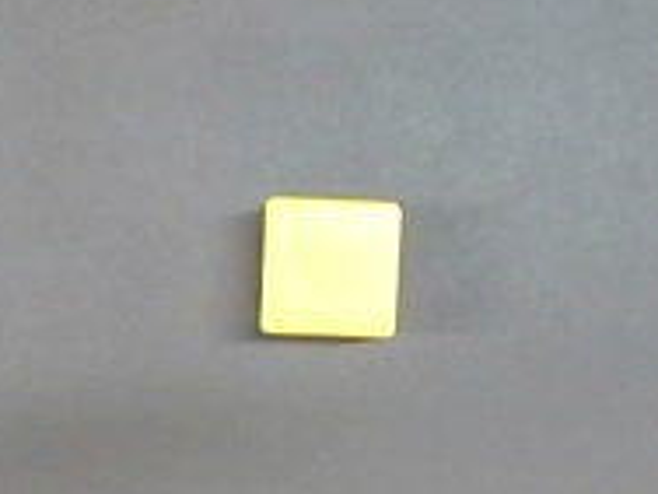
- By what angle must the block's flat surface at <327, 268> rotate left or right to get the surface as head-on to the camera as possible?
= turn it 2° left
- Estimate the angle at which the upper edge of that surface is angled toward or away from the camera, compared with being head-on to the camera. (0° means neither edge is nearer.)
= 1° away
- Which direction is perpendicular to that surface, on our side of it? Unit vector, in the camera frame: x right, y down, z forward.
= [0.03, -0.03, -1.00]
